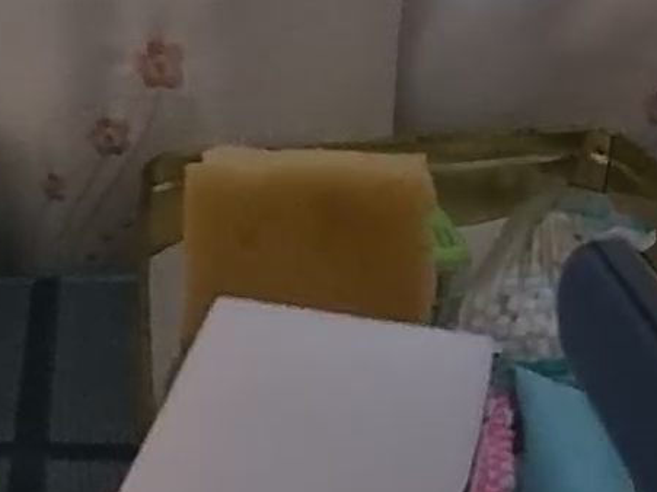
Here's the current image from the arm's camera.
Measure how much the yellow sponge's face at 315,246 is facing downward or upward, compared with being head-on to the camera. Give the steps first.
Normal (right, down, forward): [-0.05, 0.15, -0.99]
Result: 8° down.
